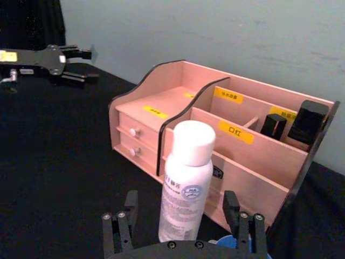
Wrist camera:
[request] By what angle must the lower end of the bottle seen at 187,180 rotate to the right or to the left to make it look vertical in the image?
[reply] Turn it 10° to the right.
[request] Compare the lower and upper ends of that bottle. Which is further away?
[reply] The lower end.
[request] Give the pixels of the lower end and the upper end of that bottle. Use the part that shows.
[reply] 176,245 and 197,121
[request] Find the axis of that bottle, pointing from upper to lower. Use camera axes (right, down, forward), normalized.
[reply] (-0.11, 0.90, 0.43)
